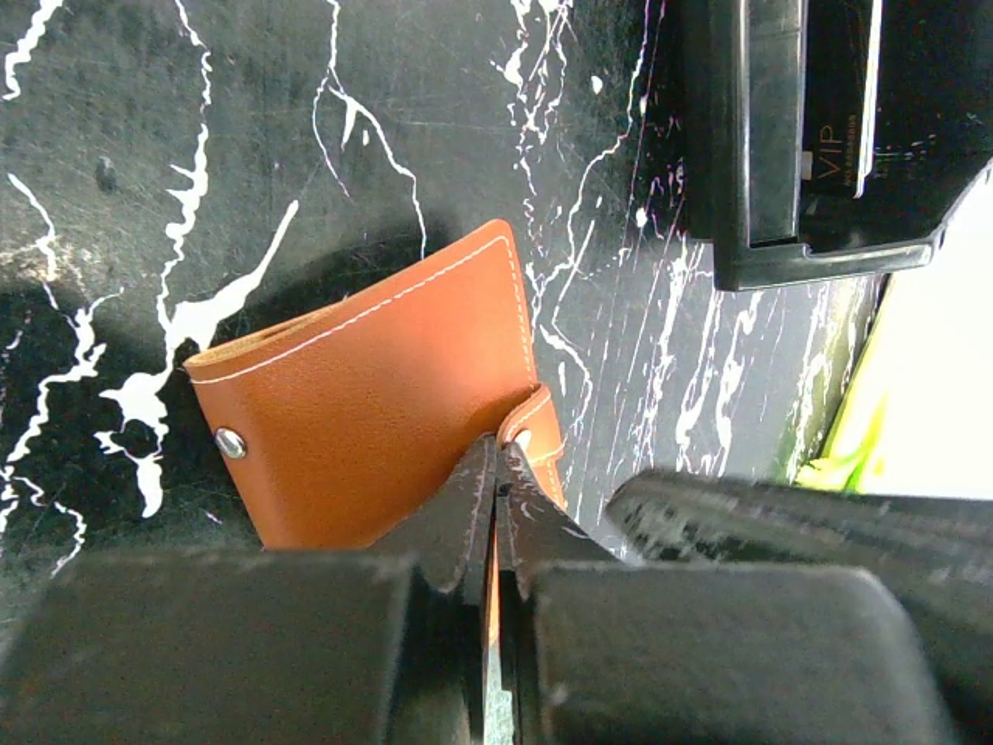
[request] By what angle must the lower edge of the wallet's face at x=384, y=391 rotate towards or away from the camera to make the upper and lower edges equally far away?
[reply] turn it 14° towards the camera
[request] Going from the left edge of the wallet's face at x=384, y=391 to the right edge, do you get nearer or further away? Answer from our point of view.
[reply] further away
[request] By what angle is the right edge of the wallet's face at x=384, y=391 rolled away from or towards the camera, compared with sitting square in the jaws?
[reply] 45° away from the camera
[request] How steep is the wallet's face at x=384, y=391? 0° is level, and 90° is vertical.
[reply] 2°
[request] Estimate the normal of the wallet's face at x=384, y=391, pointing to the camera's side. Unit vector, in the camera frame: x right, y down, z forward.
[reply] [0.70, 0.17, -0.69]
